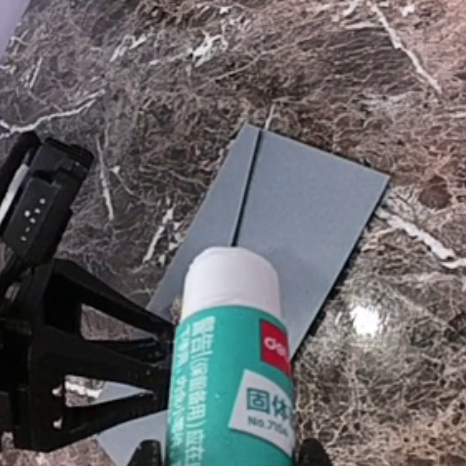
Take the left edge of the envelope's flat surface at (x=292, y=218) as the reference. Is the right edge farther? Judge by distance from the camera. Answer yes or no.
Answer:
no
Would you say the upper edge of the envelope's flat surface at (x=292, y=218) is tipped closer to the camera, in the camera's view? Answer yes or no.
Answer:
no
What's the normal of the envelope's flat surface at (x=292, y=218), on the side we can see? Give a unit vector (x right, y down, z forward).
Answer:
x=-0.60, y=-0.32, z=-0.73
